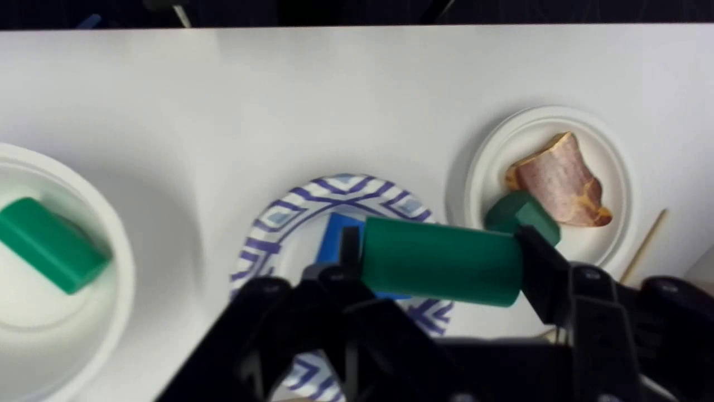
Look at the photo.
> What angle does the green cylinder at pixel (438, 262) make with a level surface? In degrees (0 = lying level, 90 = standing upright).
12 degrees.
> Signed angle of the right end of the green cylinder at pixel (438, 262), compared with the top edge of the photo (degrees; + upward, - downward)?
-6
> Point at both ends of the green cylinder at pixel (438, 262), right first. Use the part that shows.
(522, 271) and (360, 253)
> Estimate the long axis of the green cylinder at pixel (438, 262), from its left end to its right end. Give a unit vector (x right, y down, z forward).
(0.99, 0.10, -0.03)
